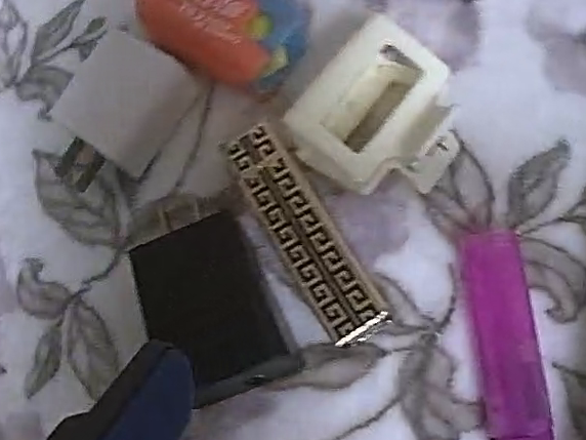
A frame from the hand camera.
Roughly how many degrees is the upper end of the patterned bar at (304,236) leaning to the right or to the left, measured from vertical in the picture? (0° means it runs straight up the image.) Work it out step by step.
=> Ends: upper (246,131); lower (364,339)
Result: 29° left
